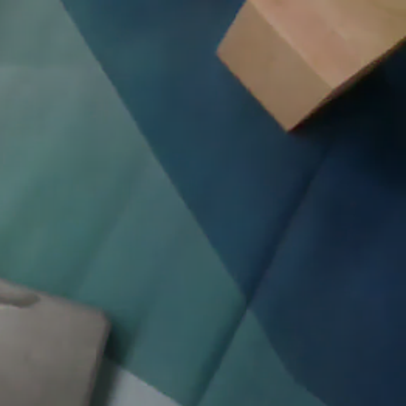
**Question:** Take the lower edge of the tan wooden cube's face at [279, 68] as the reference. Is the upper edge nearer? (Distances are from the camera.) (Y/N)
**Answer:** Y

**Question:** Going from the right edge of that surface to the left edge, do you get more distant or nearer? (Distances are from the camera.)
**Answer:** more distant

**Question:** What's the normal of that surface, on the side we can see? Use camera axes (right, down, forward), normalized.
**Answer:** x=-0.76, y=0.58, z=-0.30

